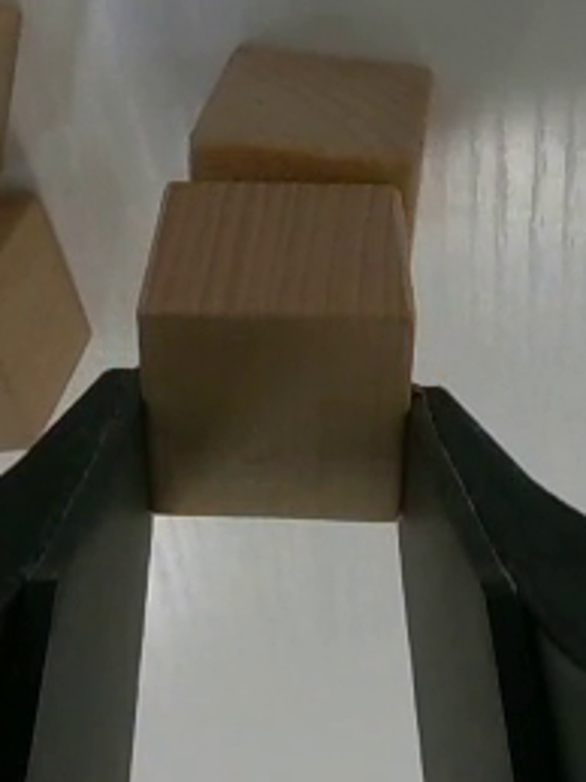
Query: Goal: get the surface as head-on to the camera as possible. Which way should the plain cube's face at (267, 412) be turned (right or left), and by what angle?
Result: Turn it right by 5 degrees
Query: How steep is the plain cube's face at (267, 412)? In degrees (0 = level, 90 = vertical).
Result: 7 degrees
